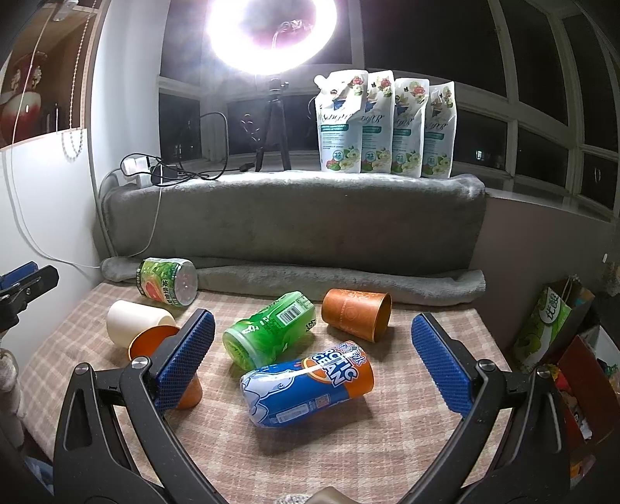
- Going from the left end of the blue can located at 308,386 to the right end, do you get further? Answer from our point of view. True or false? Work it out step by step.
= Ends: right 368,359; left 245,406
Axis, left to right (right, down, forward): [0.90, -0.20, 0.38]
Result: true
